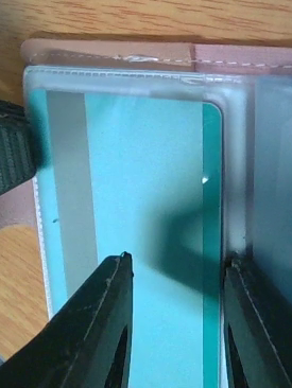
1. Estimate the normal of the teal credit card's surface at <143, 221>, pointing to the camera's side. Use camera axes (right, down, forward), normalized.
x=-0.58, y=0.33, z=-0.74
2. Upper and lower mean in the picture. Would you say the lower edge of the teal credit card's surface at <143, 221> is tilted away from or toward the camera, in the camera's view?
Away from the camera
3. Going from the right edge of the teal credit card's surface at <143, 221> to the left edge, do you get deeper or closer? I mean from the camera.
Deeper
